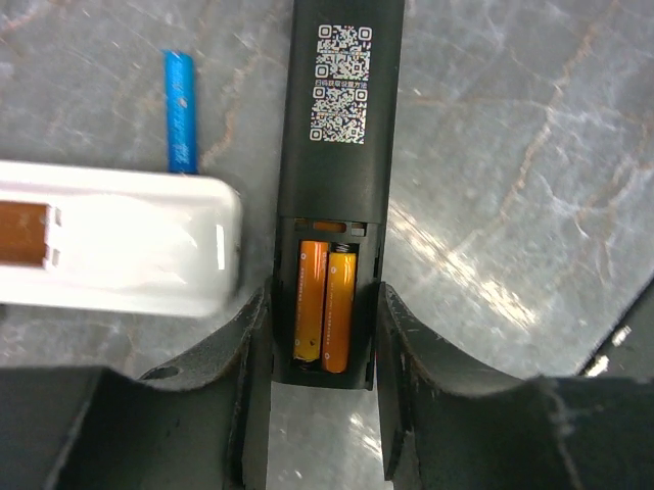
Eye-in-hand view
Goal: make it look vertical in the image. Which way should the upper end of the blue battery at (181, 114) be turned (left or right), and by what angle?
turn it right by 1 deg
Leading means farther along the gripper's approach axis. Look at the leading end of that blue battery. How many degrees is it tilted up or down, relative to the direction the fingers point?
up by 41 deg
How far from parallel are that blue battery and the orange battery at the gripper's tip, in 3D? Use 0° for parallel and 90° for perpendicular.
6 deg
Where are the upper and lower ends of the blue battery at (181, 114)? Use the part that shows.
(180, 51) and (183, 173)
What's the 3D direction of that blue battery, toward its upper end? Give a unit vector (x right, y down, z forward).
(-0.02, -1.00, -0.01)
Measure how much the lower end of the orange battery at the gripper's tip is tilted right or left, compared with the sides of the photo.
left by 4 deg
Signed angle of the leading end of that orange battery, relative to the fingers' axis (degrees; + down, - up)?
-41
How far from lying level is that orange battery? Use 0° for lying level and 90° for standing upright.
1 deg
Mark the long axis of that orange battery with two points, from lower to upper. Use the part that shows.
(305, 360) and (314, 241)
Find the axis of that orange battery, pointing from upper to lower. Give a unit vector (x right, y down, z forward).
(-0.08, 1.00, 0.02)
